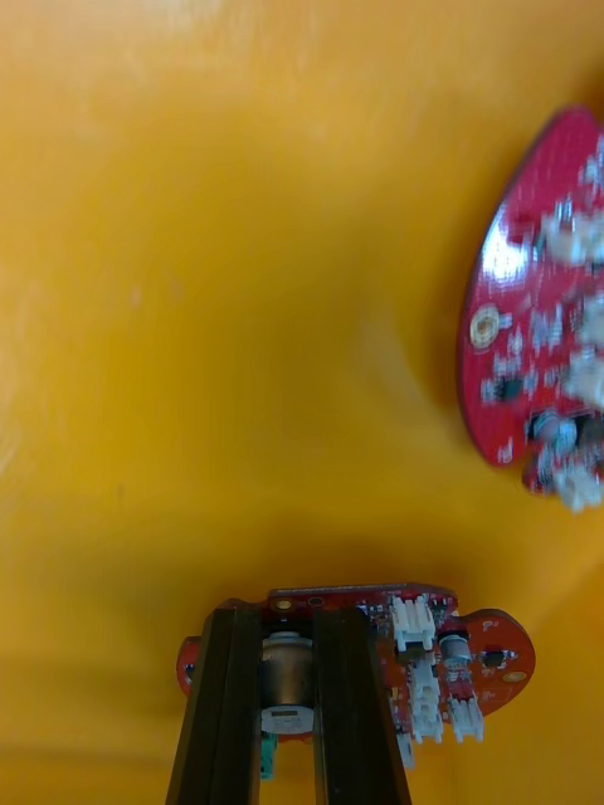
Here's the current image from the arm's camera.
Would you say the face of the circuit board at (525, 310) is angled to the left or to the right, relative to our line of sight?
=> to the right
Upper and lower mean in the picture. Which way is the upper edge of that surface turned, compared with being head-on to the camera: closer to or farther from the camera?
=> closer to the camera
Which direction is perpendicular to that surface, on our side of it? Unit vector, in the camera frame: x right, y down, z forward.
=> x=0.19, y=0.48, z=-0.86
